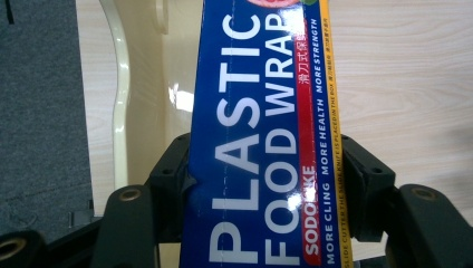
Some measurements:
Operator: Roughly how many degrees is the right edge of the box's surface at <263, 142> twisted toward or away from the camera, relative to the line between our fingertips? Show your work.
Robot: Normal (right, down, forward): [0.00, -0.29, -0.96]
Line between the fingertips: [1.00, 0.00, 0.00]
Result: 0 degrees
